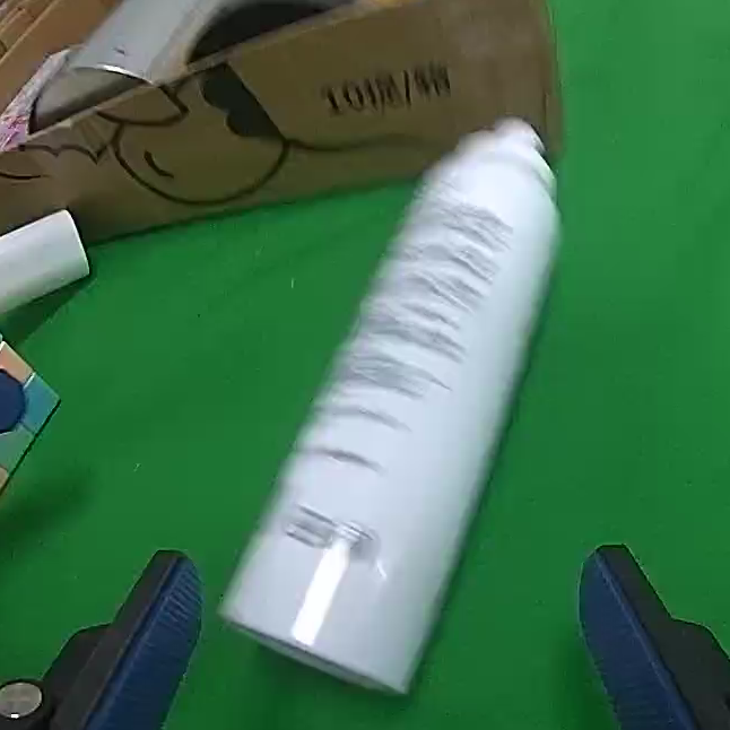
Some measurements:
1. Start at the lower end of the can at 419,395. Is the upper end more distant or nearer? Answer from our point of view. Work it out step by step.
Ends: upper 526,123; lower 308,666
Axis, lower to upper (right, down, forward): (0.37, -0.84, 0.40)
Result: more distant
